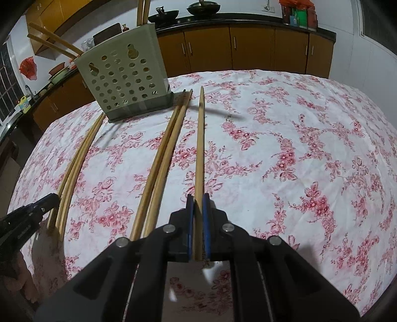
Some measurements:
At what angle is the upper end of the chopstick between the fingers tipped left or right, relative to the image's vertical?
2° right
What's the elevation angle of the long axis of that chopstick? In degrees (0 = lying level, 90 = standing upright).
0°
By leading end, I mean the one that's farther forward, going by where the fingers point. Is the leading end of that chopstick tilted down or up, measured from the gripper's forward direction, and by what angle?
38° up
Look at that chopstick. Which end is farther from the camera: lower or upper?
the upper end
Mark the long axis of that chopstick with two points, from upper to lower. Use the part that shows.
(202, 86) and (196, 260)
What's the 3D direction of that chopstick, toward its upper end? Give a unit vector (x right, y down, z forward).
x=0.03, y=-0.79, z=0.61
